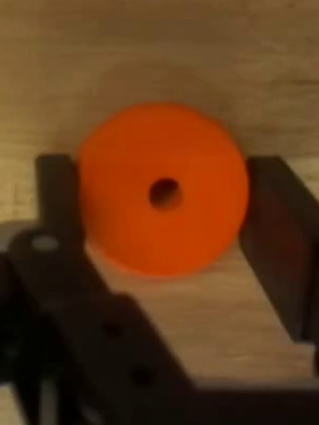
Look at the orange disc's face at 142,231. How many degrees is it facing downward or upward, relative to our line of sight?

11 degrees down

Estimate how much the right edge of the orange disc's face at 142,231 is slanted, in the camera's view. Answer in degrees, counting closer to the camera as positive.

-6

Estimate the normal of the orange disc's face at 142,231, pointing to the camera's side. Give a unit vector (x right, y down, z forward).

[0.12, 0.17, -0.98]

